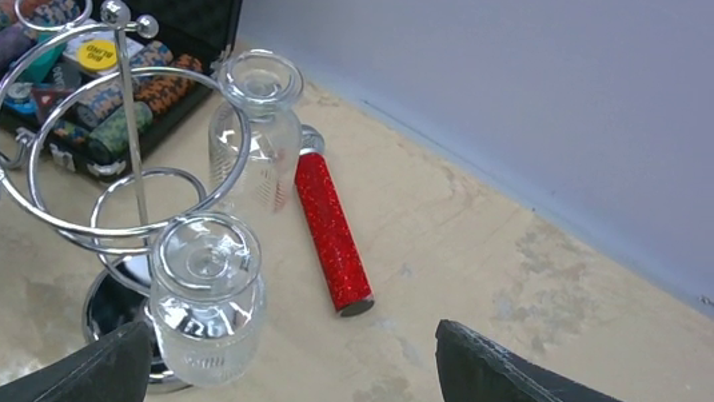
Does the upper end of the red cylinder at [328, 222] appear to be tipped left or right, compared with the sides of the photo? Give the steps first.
Ends: upper [299, 126]; lower [356, 315]
Result: left
